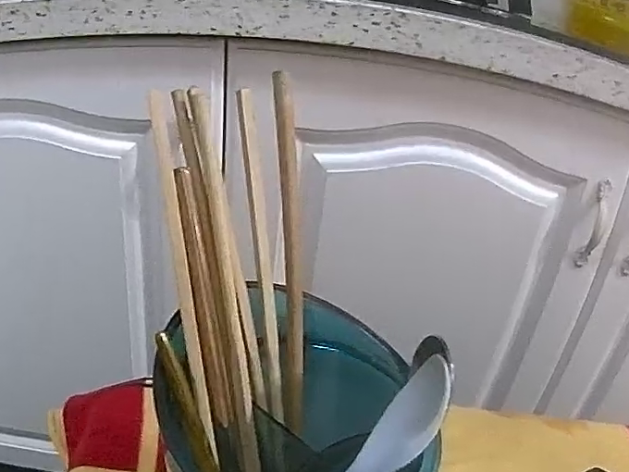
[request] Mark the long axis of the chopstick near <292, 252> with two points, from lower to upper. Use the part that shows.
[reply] <293, 434> and <282, 70>
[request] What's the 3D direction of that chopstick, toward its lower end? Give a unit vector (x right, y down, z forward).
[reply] x=0.02, y=1.00, z=0.02
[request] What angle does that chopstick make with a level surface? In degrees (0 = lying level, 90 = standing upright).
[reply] 63°
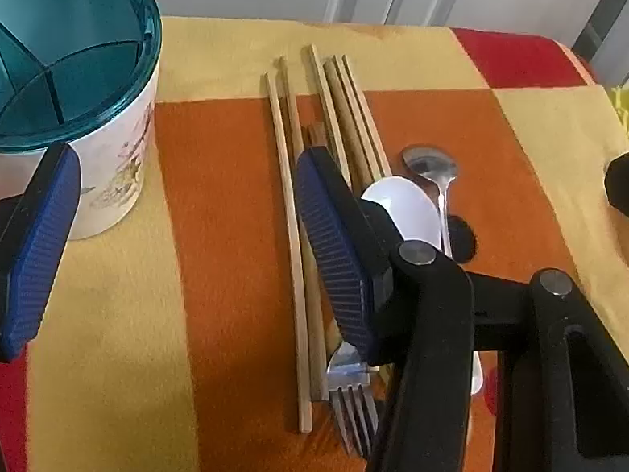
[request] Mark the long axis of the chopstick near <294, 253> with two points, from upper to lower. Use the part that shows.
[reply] <272, 70> and <307, 433>
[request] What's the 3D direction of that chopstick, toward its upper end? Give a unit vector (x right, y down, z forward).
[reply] x=-0.13, y=-0.92, z=0.37
